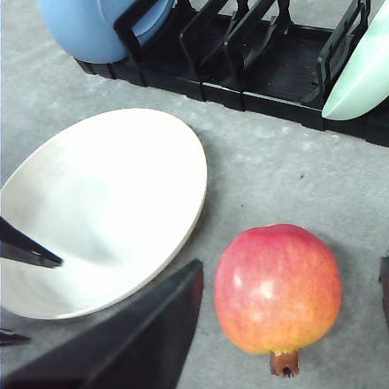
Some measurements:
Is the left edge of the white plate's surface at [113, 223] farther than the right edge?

Yes

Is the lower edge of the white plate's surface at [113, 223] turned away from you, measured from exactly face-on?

No

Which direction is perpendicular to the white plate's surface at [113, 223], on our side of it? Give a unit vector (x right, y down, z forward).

[-0.40, -0.53, -0.75]

